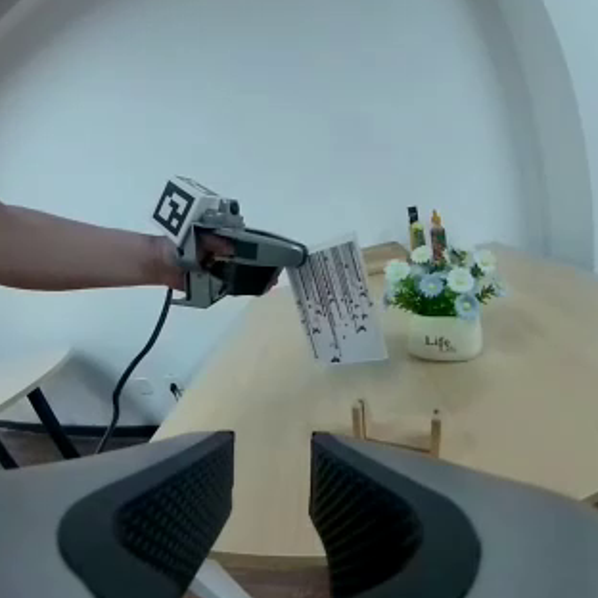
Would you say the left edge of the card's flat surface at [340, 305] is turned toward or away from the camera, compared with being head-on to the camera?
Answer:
away
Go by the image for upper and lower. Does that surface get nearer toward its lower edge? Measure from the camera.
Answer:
nope
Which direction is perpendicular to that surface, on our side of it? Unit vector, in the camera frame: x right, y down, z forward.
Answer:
x=-0.41, y=0.16, z=-0.90
